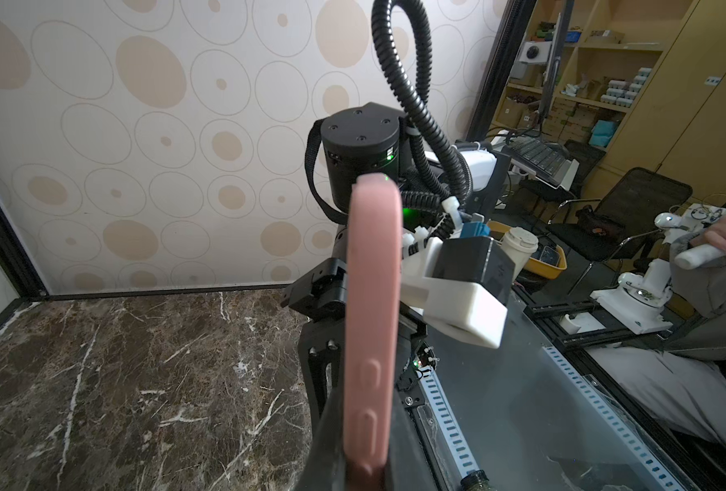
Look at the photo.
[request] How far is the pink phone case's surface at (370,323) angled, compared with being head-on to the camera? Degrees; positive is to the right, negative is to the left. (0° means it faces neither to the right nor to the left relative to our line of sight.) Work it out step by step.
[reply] Normal (right, down, forward): x=-0.04, y=0.20, z=-0.98
Result: -1
